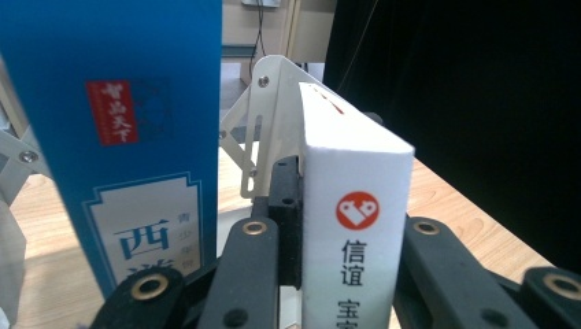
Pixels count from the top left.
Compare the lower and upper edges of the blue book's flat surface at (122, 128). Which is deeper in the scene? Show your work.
Normal (right, down, forward): (0.48, 0.56, -0.68)
Result: lower
